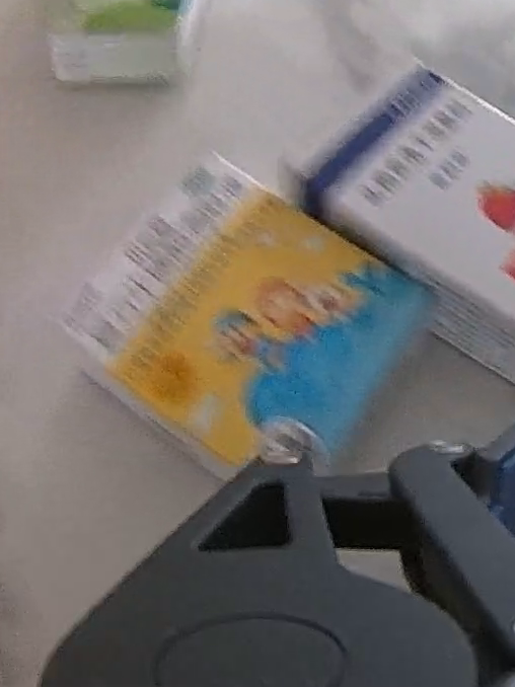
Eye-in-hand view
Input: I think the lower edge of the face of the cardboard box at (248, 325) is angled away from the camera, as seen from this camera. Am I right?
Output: No.
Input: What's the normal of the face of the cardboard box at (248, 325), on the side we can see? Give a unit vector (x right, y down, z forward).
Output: x=-0.08, y=-0.46, z=-0.89
